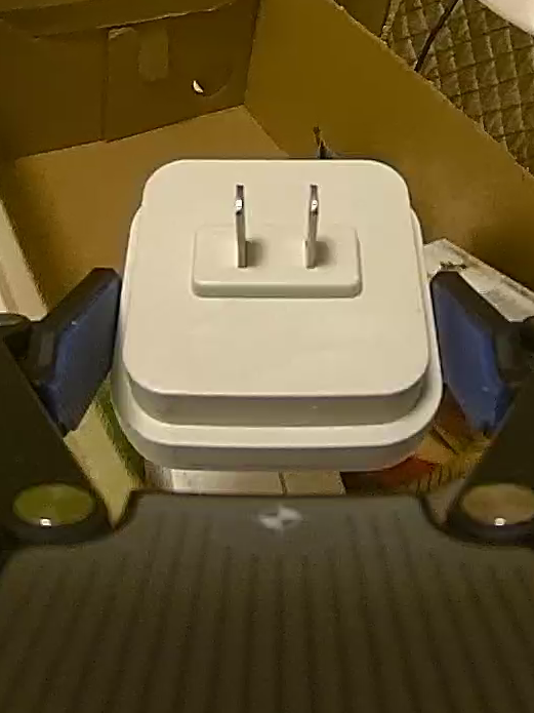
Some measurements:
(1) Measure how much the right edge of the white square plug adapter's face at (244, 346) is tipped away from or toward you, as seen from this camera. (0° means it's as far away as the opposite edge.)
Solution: 2° toward
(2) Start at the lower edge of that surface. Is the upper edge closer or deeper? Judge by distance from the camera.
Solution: deeper
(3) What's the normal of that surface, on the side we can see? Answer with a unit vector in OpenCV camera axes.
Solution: [-0.01, -0.47, -0.88]
